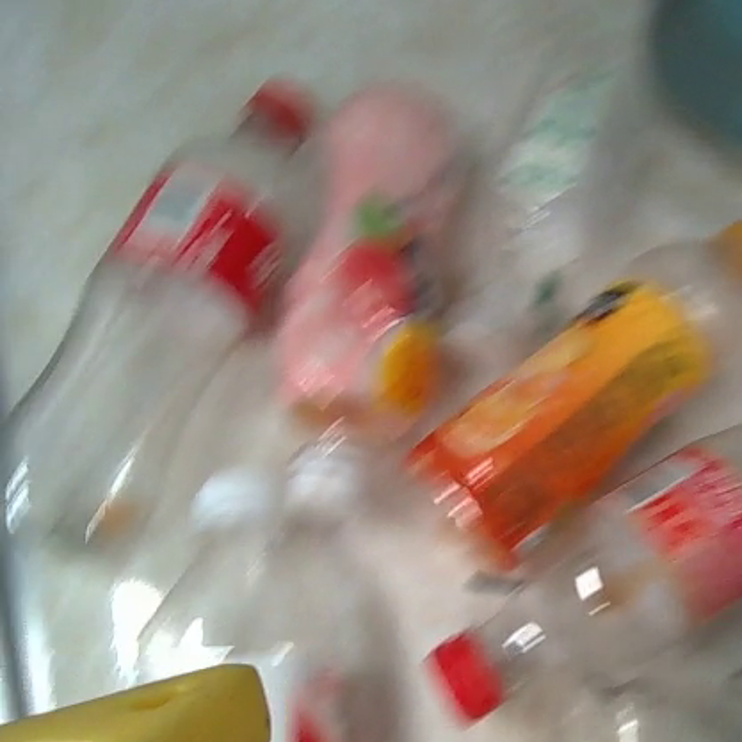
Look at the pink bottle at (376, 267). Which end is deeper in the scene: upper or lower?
The upper end.
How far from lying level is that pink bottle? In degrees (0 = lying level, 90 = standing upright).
1 degree.
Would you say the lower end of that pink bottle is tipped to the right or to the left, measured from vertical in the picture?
To the left.
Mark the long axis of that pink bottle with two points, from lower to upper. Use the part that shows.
(342, 433) and (413, 88)
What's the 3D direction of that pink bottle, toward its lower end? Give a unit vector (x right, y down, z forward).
[-0.17, 0.85, -0.49]
